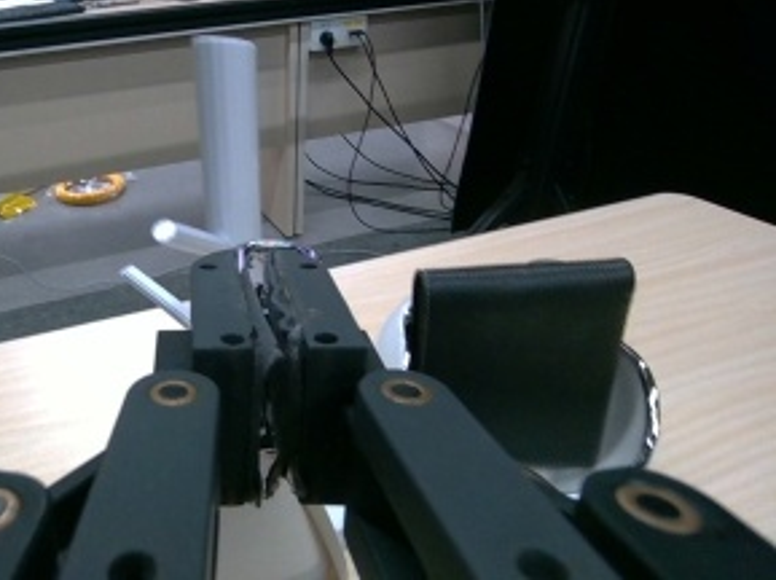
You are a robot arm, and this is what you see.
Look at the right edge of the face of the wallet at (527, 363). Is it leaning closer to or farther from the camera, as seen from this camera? farther from the camera
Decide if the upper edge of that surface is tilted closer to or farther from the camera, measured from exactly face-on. closer to the camera
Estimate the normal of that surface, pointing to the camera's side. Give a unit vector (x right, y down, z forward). x=0.24, y=0.30, z=-0.92
